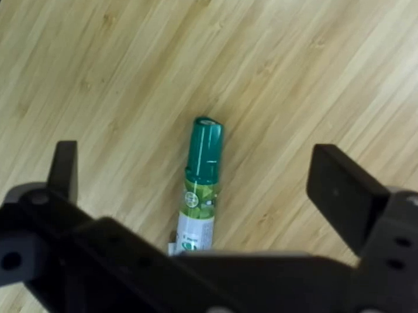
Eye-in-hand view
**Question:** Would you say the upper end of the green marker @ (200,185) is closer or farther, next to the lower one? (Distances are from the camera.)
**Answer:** Closer

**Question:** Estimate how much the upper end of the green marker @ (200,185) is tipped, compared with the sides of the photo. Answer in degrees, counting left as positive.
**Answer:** -6

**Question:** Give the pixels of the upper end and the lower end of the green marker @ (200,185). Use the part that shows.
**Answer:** (208,117) and (192,258)

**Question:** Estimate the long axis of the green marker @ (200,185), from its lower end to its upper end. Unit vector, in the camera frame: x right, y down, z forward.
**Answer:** x=0.12, y=-0.95, z=-0.28

